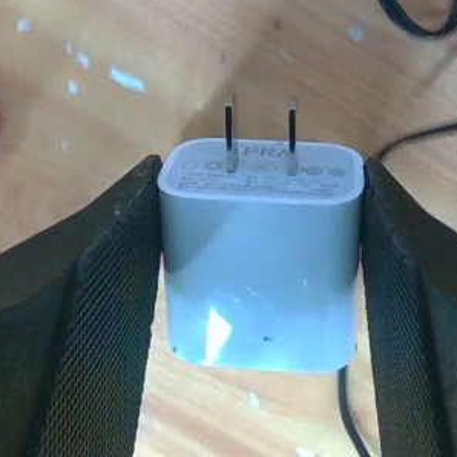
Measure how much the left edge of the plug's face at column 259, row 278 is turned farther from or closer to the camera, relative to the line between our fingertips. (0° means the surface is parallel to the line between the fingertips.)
4 deg farther
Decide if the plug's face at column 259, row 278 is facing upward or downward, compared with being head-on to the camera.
down
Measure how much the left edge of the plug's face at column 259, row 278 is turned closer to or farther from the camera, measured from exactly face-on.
7 deg farther
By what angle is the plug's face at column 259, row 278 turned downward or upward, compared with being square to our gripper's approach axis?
34 deg up
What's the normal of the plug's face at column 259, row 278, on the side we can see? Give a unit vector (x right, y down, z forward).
(-0.15, 0.47, -0.87)
